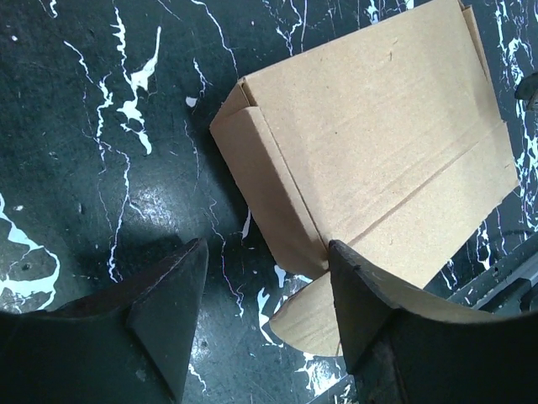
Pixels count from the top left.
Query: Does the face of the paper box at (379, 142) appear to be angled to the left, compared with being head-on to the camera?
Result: no
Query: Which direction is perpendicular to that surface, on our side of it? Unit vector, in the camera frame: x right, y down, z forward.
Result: x=0.46, y=-0.04, z=-0.89
